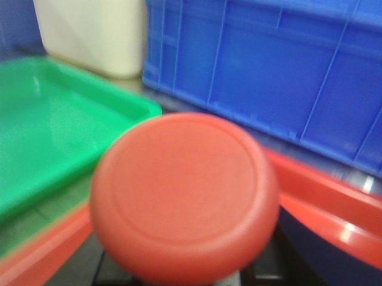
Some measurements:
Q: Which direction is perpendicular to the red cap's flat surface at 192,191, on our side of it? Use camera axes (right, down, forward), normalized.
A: x=0.00, y=-0.64, z=-0.77
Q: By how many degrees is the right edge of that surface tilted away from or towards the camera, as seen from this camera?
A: 0 deg
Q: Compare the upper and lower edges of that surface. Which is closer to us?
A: the lower edge
